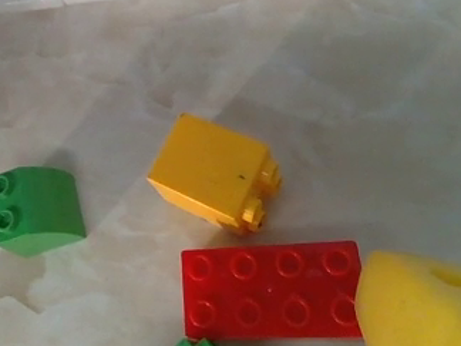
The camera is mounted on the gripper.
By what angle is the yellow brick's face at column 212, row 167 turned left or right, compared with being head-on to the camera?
10° left
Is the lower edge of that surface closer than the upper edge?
yes
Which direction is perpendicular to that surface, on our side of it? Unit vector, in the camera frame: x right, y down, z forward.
(-0.14, -0.31, -0.94)
